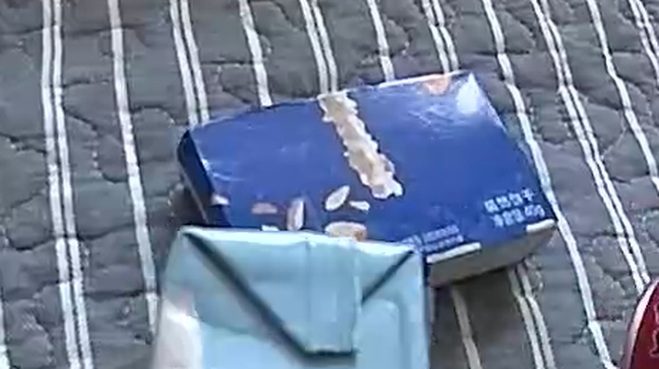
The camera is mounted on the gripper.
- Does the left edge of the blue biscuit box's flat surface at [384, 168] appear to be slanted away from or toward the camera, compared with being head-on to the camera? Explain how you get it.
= Normal (right, down, forward): [0.17, -0.55, -0.82]
Result: toward the camera
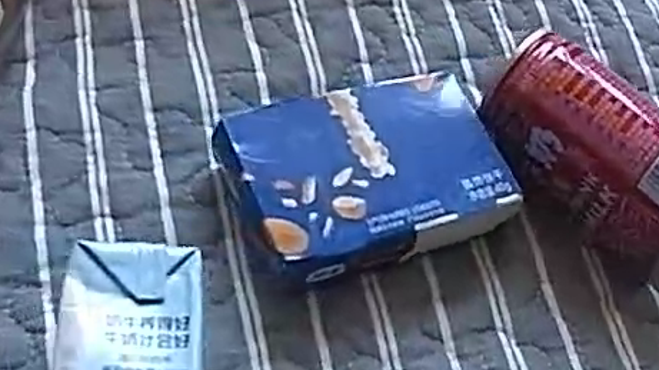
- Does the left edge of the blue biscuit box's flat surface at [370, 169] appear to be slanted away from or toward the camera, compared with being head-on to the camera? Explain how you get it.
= Normal (right, down, forward): [0.18, -0.54, -0.82]
Result: toward the camera
